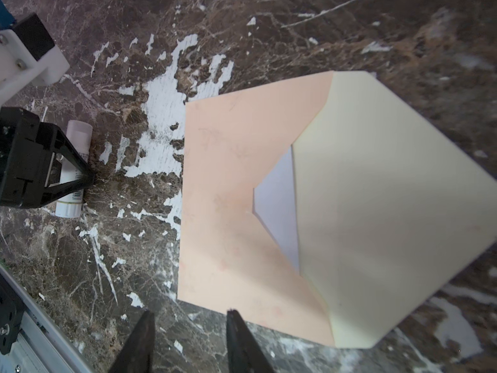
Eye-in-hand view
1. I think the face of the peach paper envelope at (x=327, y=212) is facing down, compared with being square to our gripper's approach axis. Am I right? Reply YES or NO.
NO
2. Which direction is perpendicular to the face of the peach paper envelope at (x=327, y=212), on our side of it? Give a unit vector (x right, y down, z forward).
(-0.22, -0.06, -0.97)
